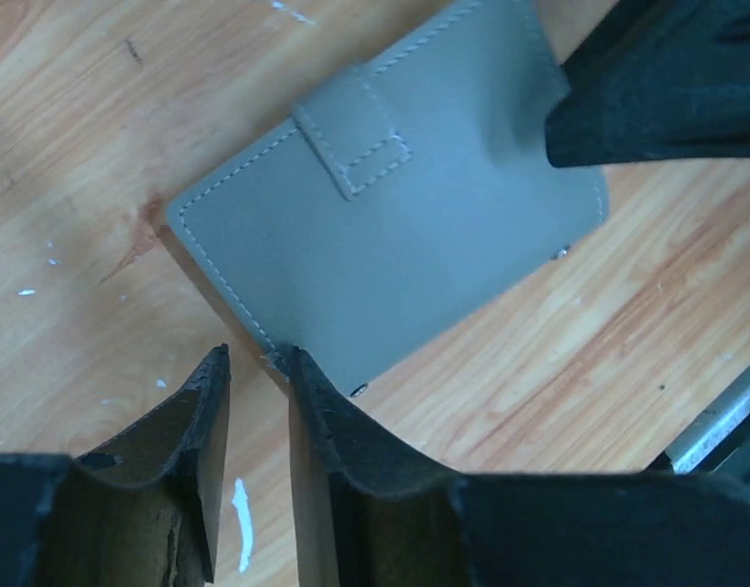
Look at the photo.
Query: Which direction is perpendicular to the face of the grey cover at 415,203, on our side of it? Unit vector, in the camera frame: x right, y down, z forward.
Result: (0.30, 0.21, -0.93)
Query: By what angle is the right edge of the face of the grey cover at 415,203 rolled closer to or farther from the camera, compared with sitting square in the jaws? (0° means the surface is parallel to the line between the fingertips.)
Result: 6° farther
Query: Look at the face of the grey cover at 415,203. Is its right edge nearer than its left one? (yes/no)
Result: no
